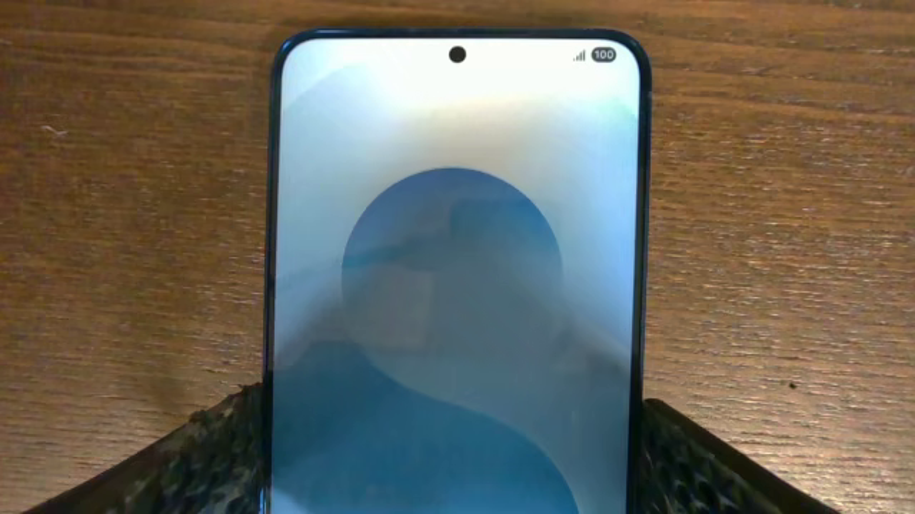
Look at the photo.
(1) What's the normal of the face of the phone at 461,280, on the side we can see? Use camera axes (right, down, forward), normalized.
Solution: x=-0.05, y=0.05, z=-1.00
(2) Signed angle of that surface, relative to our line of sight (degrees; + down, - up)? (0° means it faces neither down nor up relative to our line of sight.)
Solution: 6
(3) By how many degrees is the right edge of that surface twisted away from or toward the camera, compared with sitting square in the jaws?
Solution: Toward by 3 deg
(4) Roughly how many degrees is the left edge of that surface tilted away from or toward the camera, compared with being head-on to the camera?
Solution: Away by 2 deg
